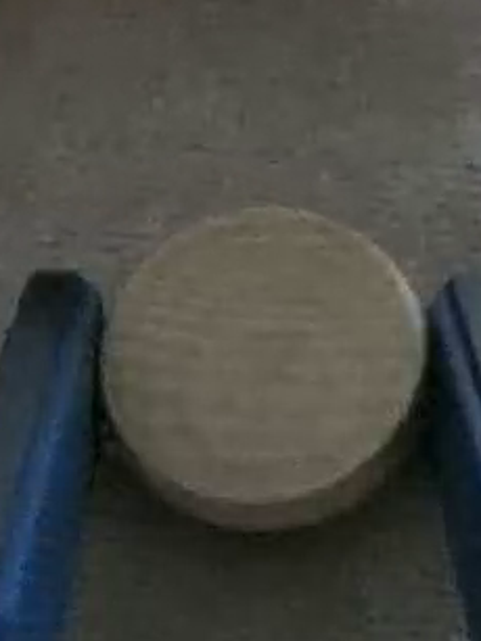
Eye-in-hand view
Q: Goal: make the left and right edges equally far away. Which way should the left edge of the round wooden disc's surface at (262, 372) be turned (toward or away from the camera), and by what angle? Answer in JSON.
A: {"turn": "toward", "degrees": 8}
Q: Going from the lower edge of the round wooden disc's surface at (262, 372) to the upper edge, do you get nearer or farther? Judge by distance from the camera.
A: farther
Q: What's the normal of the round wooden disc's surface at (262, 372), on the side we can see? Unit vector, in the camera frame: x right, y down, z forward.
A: [-0.14, -0.35, -0.93]
